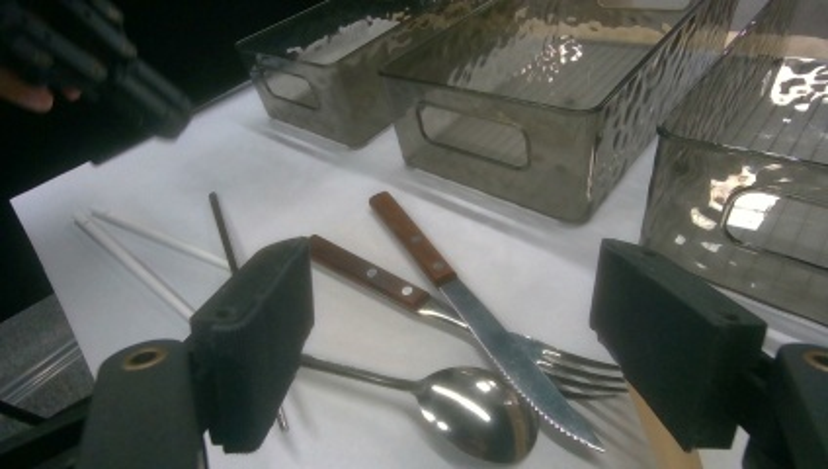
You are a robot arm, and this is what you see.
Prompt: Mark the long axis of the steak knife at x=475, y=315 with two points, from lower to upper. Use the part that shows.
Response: x=593, y=457 and x=375, y=194

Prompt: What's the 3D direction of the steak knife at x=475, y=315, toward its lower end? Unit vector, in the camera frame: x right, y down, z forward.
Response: (0.47, 0.55, -0.69)

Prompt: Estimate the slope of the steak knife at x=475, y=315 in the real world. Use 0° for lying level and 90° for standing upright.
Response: 1°

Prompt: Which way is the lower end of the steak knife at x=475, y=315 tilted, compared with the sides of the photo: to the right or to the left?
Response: To the right

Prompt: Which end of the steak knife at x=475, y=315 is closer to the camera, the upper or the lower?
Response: The lower end

